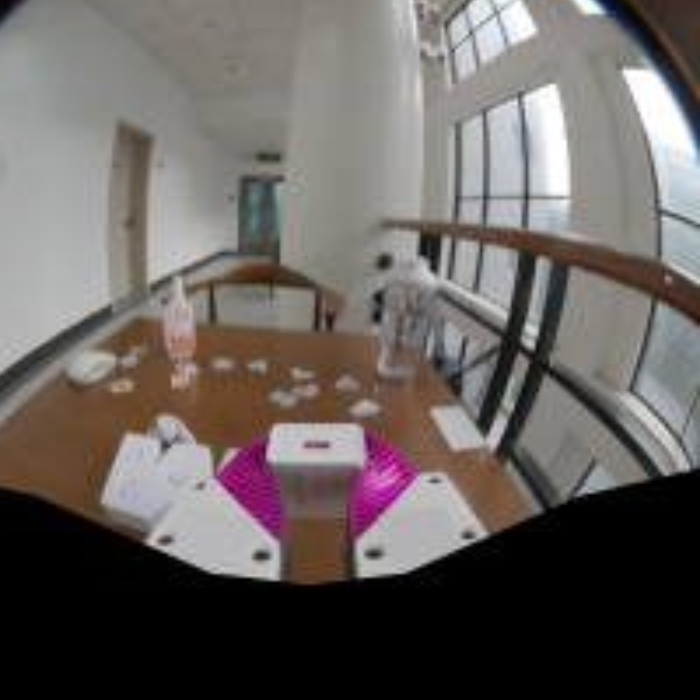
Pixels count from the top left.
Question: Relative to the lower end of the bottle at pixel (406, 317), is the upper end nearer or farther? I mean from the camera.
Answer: Nearer

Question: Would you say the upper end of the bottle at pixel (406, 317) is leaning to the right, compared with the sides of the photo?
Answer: Yes

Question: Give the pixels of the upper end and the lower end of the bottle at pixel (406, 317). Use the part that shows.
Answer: (414, 256) and (395, 377)

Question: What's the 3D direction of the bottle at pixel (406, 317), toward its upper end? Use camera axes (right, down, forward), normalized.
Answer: [0.11, -0.92, -0.38]

